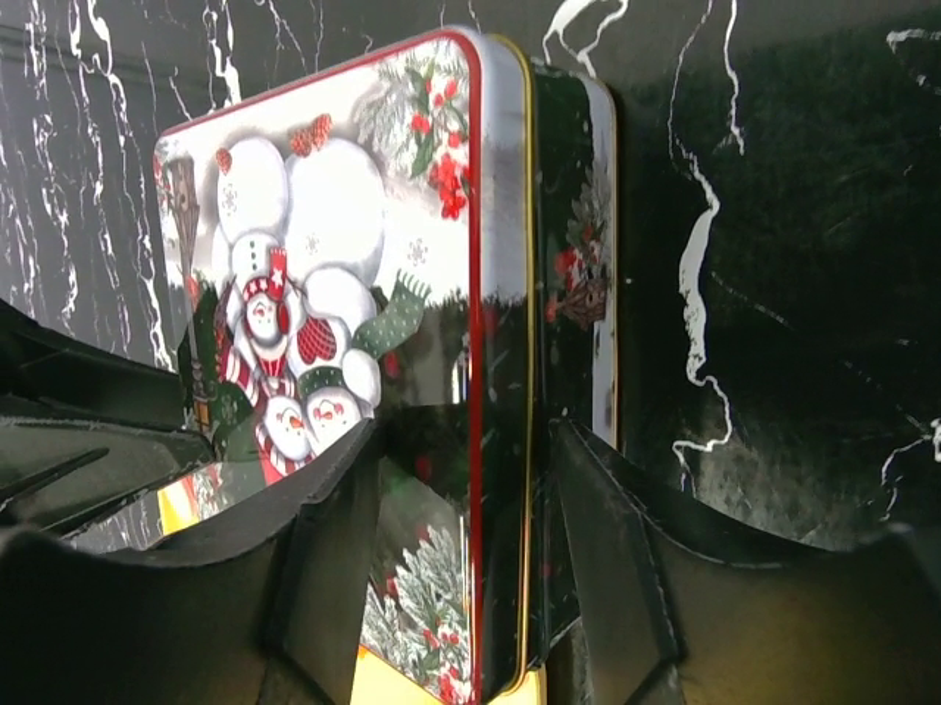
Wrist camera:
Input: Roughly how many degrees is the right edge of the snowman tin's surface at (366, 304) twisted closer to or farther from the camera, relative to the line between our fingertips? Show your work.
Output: Normal (right, down, forward): (-0.63, 0.13, -0.76)
Line between the fingertips: (1.00, -0.01, -0.01)
Result: Closer to the camera by 39°
